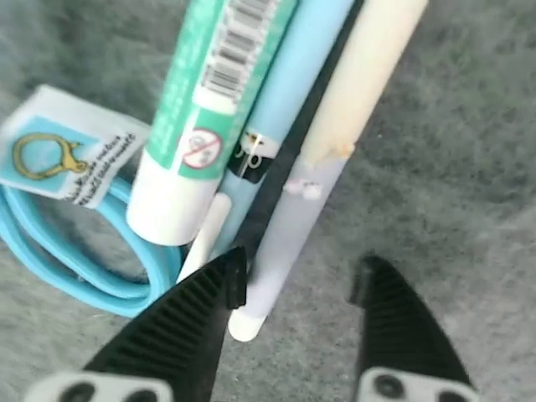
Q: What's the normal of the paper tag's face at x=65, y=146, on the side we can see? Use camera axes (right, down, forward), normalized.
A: [0.37, 0.58, -0.73]
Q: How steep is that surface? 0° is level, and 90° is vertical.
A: 25°
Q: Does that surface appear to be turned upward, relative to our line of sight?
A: No
